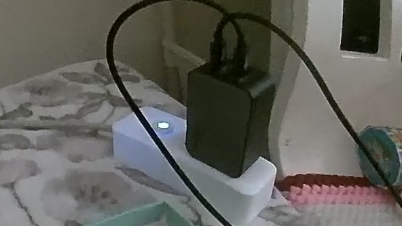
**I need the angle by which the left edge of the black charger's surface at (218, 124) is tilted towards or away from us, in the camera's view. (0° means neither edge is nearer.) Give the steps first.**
Normal (right, down, forward): (-0.47, 0.39, -0.79)
Result: 30 deg away from us

